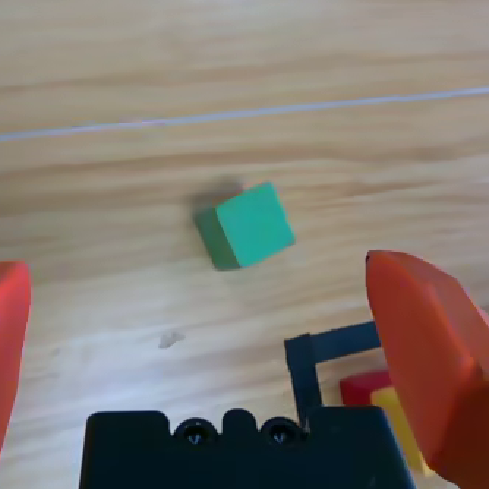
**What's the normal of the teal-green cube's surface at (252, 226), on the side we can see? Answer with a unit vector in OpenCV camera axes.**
x=0.37, y=-0.05, z=-0.93

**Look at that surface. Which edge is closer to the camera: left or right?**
The left edge

